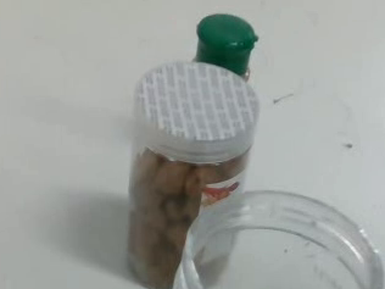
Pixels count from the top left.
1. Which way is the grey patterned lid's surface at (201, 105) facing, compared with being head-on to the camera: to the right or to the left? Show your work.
Normal (right, down, forward): (0.10, -0.76, -0.64)
Result: Right
